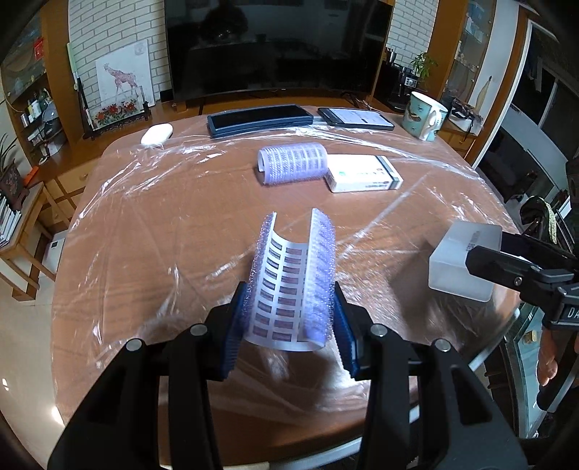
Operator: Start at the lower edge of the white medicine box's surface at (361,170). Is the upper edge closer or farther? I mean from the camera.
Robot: farther
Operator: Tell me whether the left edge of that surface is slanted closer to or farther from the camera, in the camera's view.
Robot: closer to the camera
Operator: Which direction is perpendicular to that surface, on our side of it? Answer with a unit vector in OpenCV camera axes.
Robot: [0.10, -0.56, -0.83]
